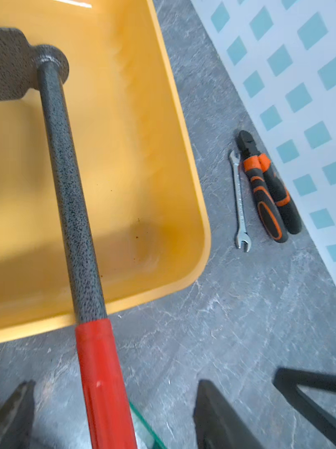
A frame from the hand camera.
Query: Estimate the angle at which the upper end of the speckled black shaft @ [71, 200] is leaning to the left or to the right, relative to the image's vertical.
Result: 10 degrees left
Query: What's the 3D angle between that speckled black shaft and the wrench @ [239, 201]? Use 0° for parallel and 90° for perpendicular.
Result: 13 degrees
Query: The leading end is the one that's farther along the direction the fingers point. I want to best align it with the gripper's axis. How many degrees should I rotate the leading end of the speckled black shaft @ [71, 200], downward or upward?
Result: turn it 45 degrees down
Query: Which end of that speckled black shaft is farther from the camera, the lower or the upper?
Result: upper
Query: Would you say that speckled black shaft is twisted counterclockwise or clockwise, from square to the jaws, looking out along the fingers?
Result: CCW
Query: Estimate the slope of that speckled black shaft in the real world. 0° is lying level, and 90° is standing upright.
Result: 10 degrees
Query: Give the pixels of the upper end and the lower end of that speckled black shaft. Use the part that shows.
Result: [45, 60] and [93, 320]
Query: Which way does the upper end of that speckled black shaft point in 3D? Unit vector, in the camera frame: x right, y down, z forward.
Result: (-0.28, -0.91, 0.31)
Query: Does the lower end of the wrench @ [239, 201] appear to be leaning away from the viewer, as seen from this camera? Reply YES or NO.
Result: NO
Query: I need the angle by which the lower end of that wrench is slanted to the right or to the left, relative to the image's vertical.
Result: 6 degrees right
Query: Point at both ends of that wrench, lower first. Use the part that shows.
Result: [244, 251] and [233, 148]
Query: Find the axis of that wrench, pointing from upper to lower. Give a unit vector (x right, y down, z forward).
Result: (0.05, 0.96, -0.28)
